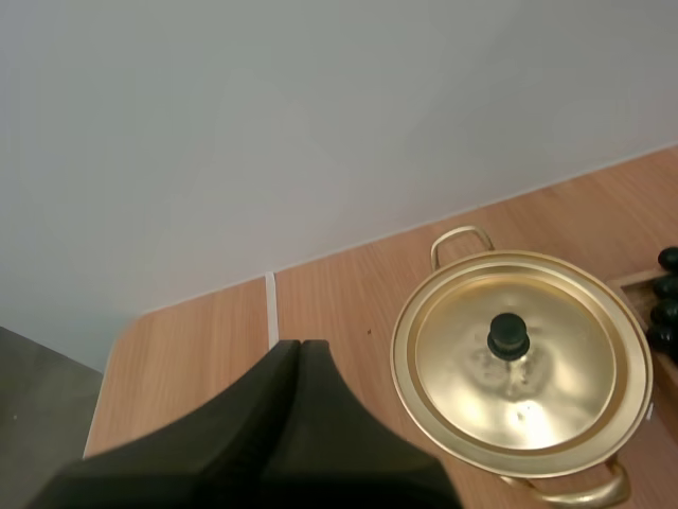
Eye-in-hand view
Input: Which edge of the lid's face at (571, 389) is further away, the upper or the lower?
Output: the upper edge
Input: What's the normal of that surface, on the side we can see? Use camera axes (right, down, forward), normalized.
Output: [-0.30, -0.63, -0.72]
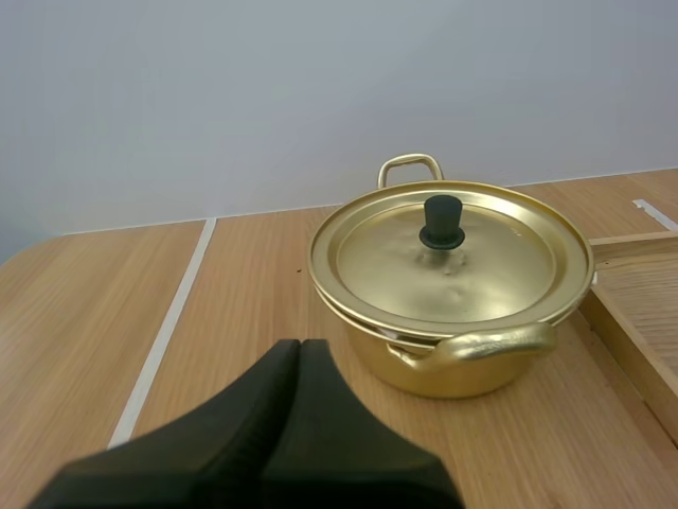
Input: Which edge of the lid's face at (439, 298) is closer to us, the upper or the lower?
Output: the lower edge
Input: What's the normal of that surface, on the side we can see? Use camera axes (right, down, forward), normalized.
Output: [-0.11, -0.82, -0.56]
